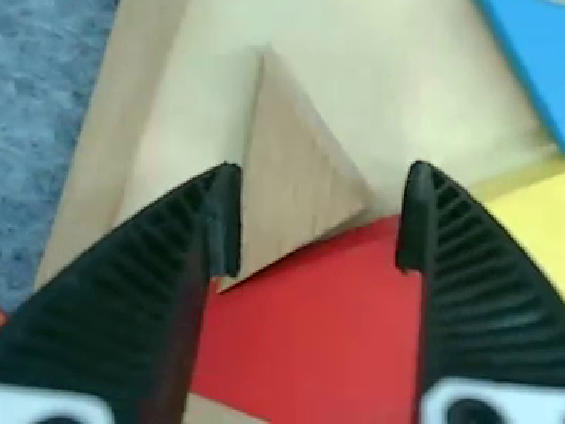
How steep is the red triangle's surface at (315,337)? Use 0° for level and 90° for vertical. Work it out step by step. Normal (right, down, forward): (-0.15, 0.42, -0.90)
Up: (-0.12, 0.42, -0.90)
Result: 2°.
